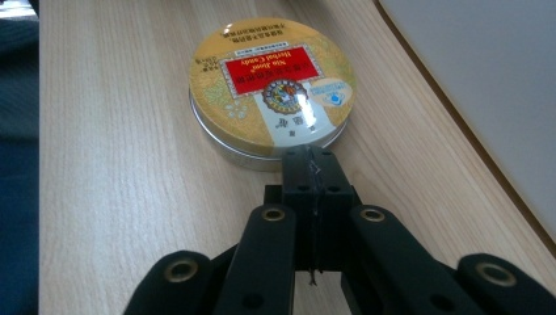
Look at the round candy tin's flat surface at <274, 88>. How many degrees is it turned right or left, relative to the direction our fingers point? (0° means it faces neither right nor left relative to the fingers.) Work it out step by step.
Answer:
Normal (right, down, forward): [0.10, -0.42, -0.90]
Fingers: [-0.01, -0.31, 0.95]
Result: 7° right
